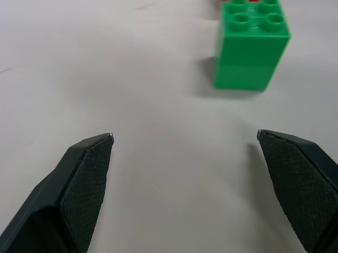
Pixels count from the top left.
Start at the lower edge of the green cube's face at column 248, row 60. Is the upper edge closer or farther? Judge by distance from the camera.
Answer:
closer
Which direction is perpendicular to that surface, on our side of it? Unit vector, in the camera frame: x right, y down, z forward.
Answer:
[-0.10, 0.78, -0.61]
